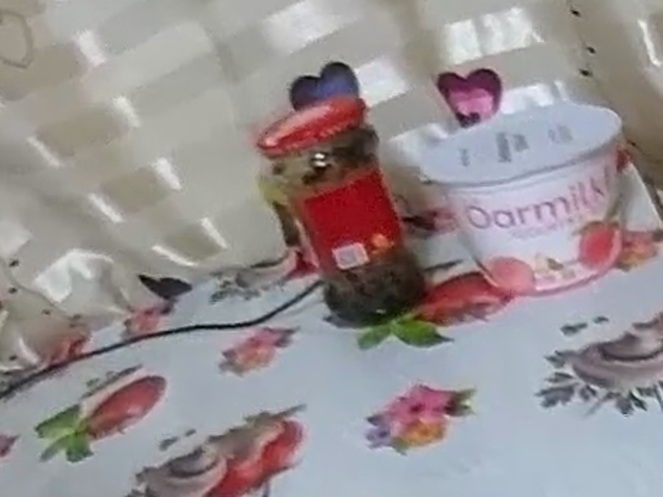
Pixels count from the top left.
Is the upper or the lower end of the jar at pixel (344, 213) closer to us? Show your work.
Ends: lower (385, 320); upper (304, 106)
Axis, upper to lower (right, down, forward): [0.35, 0.86, 0.37]
Result: Upper.
